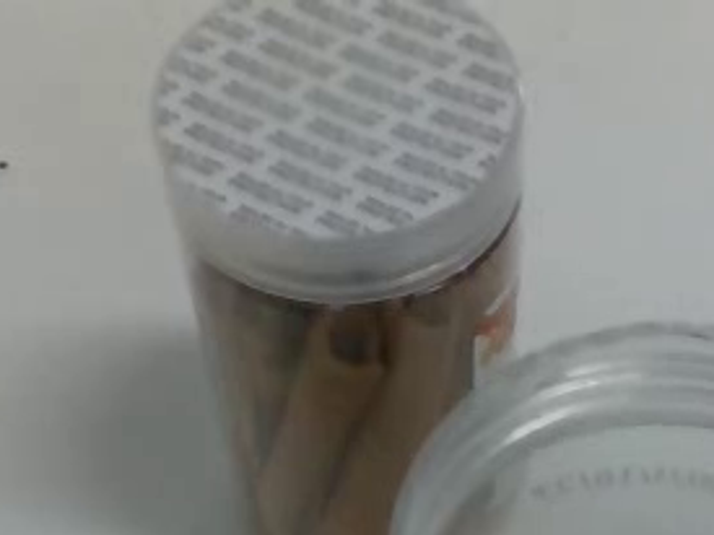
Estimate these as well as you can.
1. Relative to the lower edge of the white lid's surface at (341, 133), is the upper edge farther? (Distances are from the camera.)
yes
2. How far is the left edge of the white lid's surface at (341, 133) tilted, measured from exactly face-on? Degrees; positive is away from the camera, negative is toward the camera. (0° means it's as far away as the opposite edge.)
5
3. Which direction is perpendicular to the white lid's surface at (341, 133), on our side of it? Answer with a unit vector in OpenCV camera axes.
(-0.06, -0.65, -0.76)
